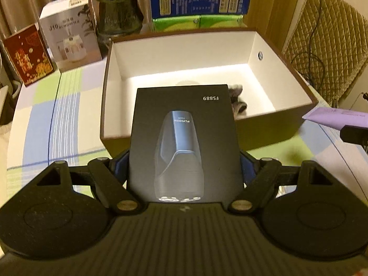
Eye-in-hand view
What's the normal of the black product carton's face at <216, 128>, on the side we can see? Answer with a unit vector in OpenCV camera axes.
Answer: (0.02, -0.45, -0.89)
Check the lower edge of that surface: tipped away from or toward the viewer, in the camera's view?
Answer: toward
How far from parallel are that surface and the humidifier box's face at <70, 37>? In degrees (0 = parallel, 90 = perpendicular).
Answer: 87°
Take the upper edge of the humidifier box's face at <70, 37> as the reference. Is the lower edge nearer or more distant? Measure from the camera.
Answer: more distant
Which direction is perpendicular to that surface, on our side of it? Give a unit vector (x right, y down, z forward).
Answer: (0.39, 0.80, -0.46)
